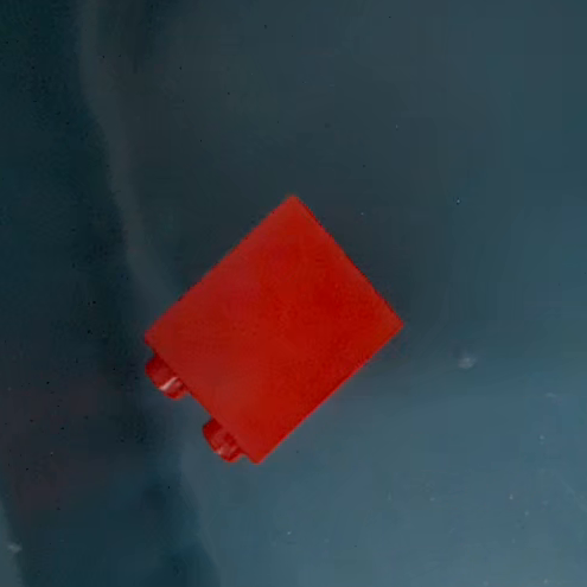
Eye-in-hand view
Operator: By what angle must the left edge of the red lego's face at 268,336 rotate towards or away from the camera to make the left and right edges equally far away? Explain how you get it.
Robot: Normal (right, down, forward): x=-0.10, y=-0.02, z=-0.99
Result: Turn it 7° towards the camera
